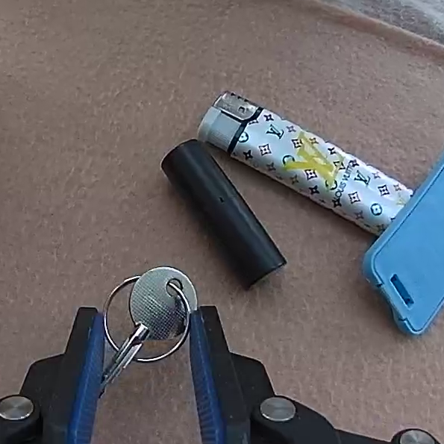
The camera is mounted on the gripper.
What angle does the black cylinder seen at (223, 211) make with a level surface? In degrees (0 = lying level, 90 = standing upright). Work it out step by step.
Ends: lower (268, 276); upper (177, 146)
Axis, upper to lower (right, down, forward): [0.56, 0.80, -0.23]
Up: [0.10, -0.37, -0.92]
Result: 2°

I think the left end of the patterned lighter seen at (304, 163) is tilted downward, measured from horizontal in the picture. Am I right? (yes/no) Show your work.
Ends: left (206, 111); right (399, 219)
Result: no

